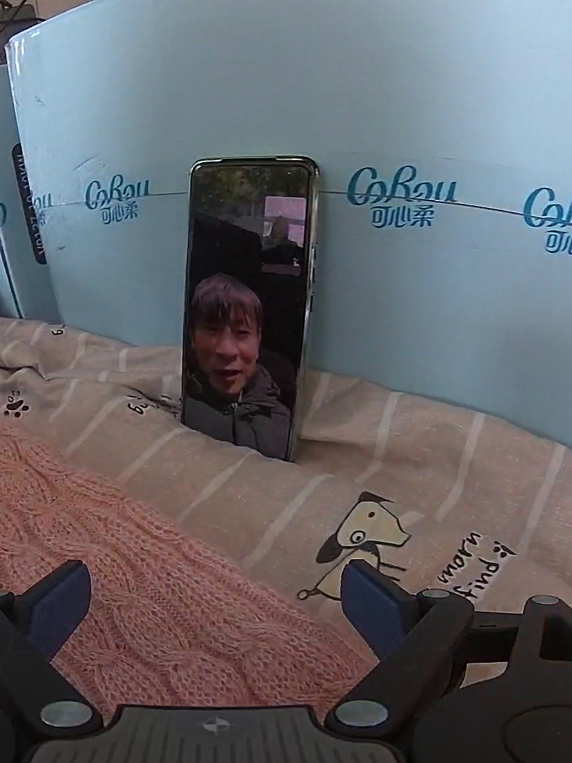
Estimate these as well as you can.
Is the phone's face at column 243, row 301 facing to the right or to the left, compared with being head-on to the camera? left
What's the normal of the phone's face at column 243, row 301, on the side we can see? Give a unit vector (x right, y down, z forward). x=-0.46, y=0.20, z=-0.87
